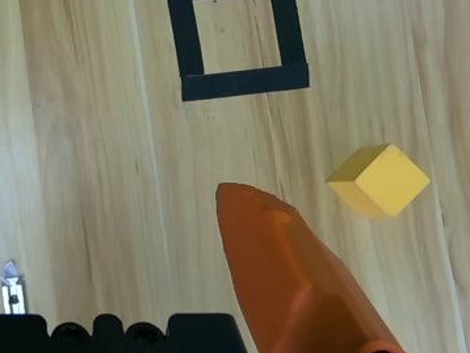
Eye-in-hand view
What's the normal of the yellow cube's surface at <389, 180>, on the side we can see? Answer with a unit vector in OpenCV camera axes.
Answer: [0.30, -0.03, -0.95]
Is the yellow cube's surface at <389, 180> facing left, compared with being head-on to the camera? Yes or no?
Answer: No
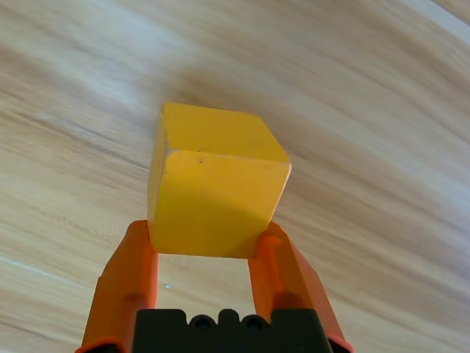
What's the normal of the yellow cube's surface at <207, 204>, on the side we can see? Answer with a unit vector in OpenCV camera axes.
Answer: [0.15, 0.54, -0.83]
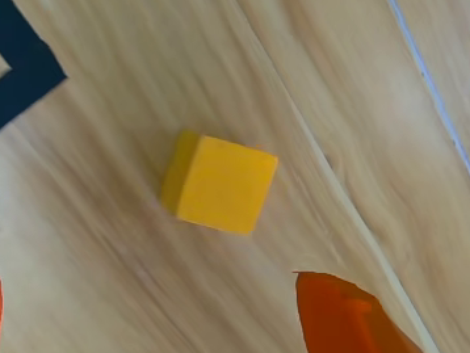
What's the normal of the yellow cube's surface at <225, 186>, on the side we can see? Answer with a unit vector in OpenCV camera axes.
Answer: [0.31, 0.18, -0.93]
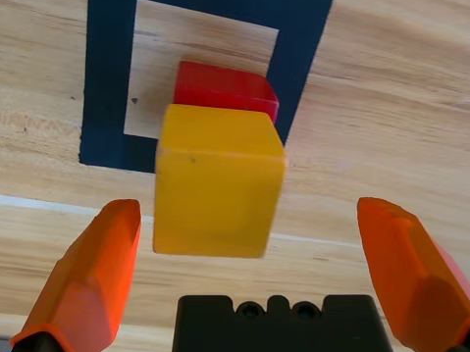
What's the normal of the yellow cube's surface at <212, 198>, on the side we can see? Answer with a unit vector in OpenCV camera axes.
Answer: [0.05, 0.49, -0.87]
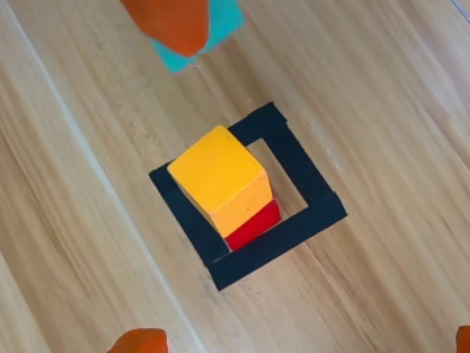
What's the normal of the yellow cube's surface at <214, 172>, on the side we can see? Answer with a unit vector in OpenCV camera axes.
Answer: [-0.18, -0.42, -0.89]
